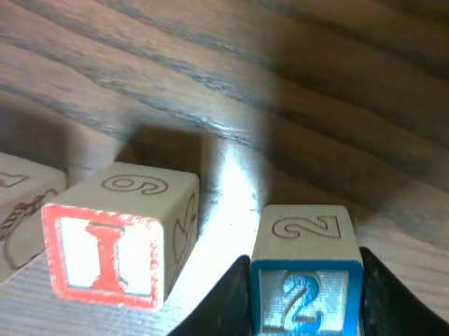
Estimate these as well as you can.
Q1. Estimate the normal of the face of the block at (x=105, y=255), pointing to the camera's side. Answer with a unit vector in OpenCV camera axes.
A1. x=-0.21, y=0.34, z=-0.92

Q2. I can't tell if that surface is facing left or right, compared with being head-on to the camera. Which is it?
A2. Left.

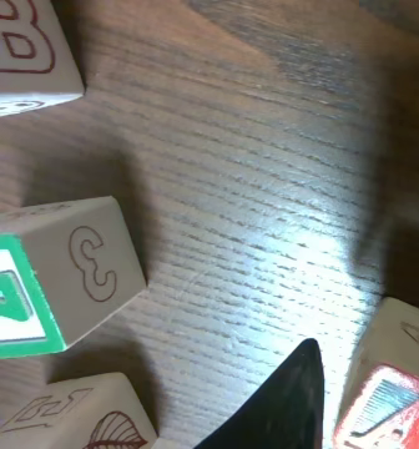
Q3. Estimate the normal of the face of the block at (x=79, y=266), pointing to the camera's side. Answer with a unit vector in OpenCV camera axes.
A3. x=0.85, y=-0.10, z=-0.51

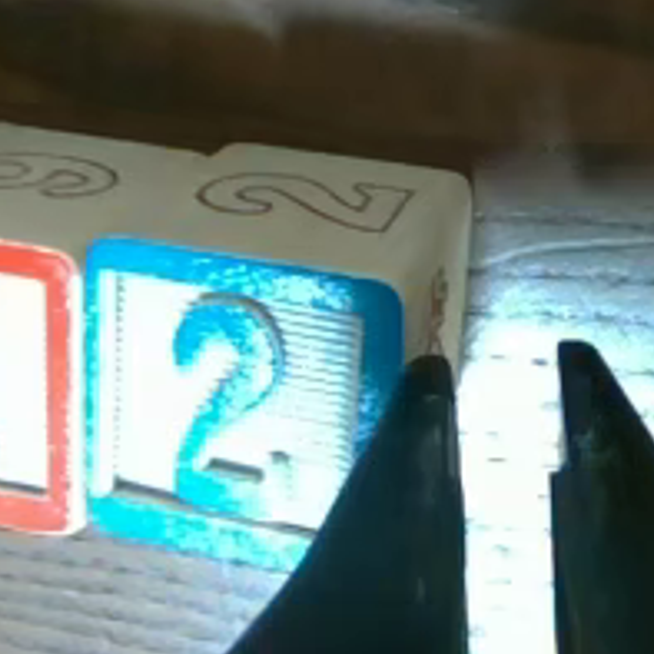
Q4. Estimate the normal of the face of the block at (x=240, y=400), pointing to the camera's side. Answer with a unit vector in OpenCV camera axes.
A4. x=-0.30, y=0.39, z=-0.87

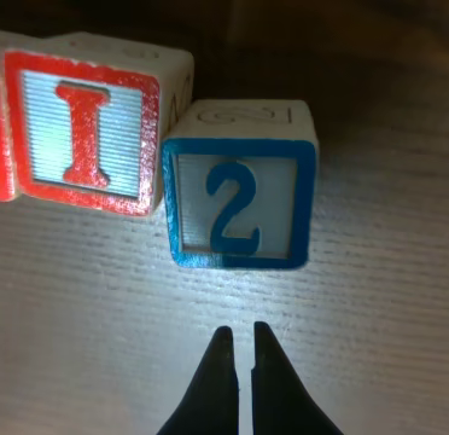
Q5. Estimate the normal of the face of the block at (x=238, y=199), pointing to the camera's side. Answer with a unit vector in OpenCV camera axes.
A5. x=-0.10, y=0.48, z=-0.87

